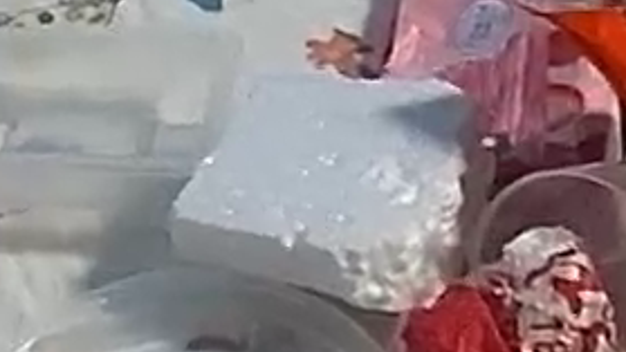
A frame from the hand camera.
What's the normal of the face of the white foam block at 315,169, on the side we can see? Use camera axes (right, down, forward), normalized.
(-0.20, -0.72, -0.67)
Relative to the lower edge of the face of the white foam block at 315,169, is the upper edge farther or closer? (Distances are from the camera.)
Farther.
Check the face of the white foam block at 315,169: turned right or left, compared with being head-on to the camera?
Left.
